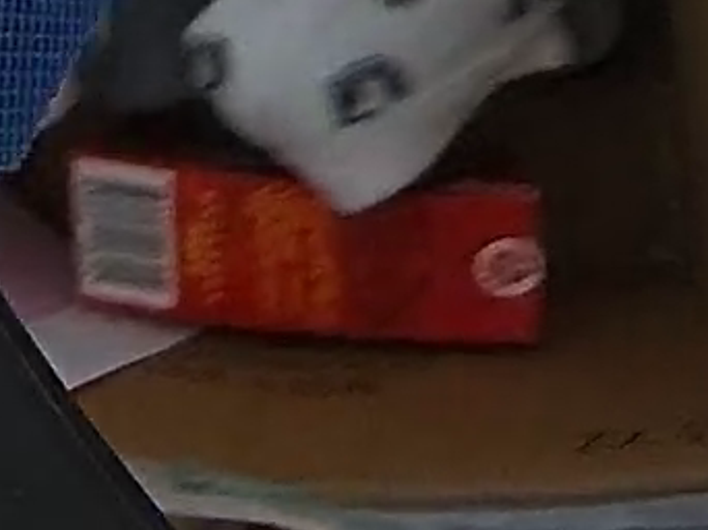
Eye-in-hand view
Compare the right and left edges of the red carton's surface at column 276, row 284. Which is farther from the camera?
The left edge.

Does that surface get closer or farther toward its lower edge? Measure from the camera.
Farther.

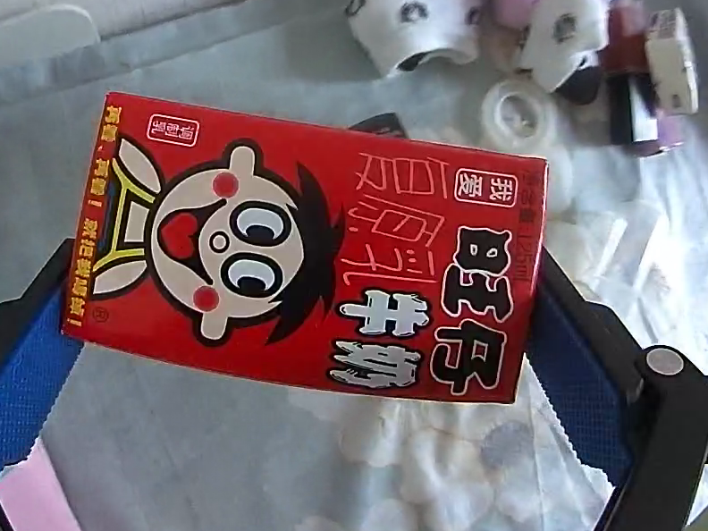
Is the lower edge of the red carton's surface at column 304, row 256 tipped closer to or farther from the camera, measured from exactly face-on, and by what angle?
1° closer to the camera.

